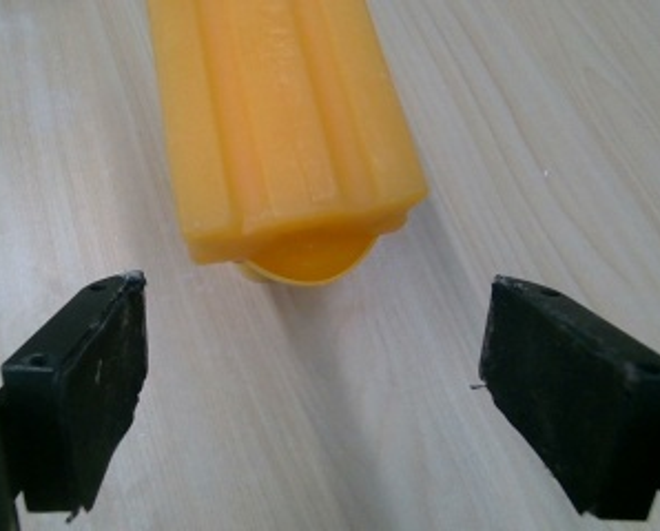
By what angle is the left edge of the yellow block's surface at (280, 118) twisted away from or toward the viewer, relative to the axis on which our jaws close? toward by 1°
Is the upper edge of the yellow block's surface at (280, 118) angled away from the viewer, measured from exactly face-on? yep
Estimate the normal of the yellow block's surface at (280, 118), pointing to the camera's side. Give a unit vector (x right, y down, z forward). x=0.15, y=-0.30, z=-0.94
